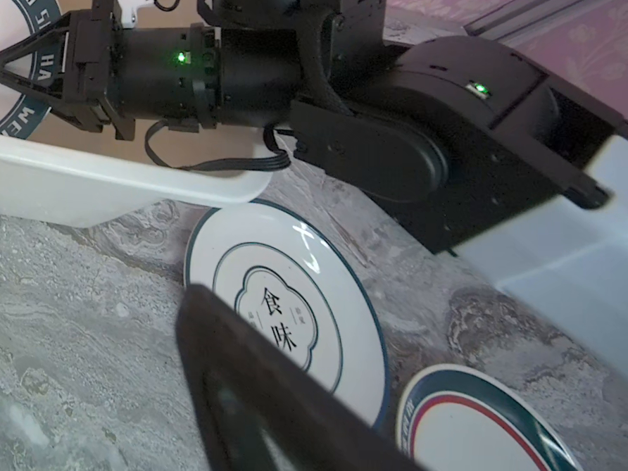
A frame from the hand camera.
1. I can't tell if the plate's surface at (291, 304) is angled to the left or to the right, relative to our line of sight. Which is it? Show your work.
Normal (right, down, forward): [0.68, -0.26, -0.69]
Result: Right
